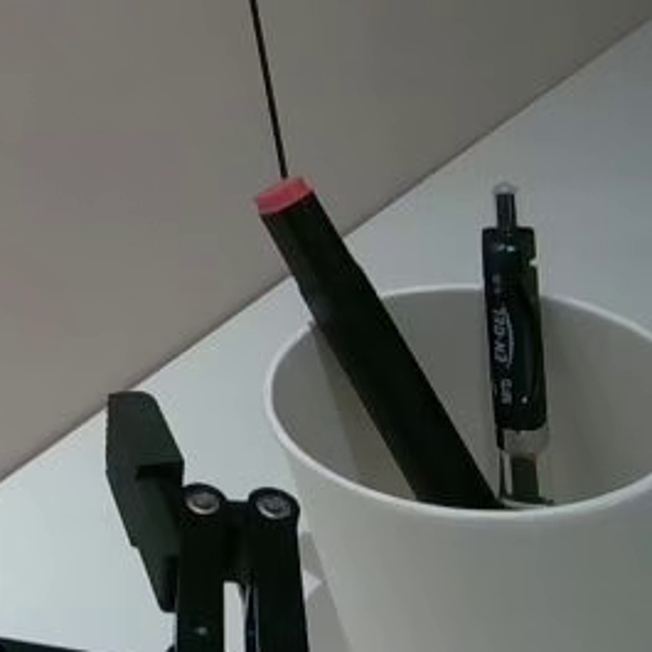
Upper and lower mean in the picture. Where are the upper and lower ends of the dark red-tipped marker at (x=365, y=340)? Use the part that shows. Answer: (x=275, y=185) and (x=467, y=518)
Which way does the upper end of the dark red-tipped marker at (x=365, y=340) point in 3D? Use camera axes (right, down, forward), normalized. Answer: x=-0.44, y=-0.86, z=-0.25
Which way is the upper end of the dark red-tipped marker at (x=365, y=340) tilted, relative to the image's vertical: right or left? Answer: Left
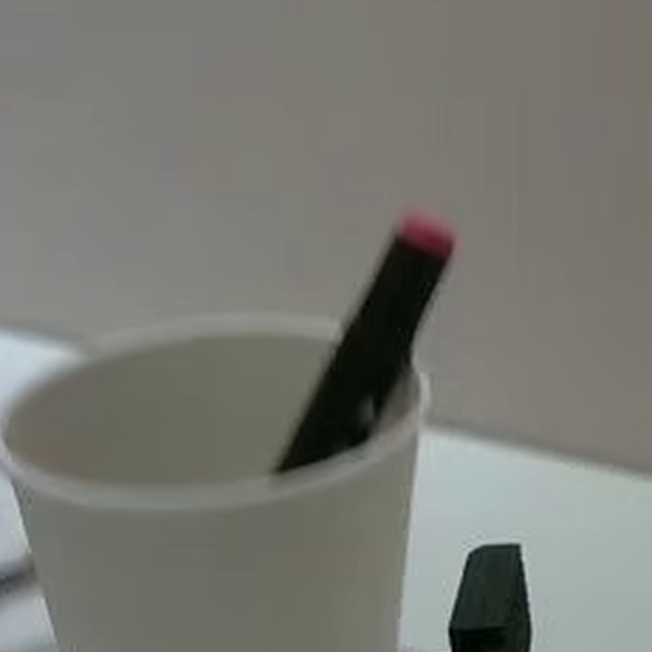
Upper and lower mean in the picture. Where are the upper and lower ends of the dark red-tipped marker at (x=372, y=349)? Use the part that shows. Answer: (x=437, y=223) and (x=305, y=481)
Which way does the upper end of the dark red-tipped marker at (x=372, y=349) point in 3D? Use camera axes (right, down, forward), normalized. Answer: x=0.43, y=-0.89, z=-0.16
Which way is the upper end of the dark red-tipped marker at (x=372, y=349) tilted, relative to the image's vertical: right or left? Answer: Right
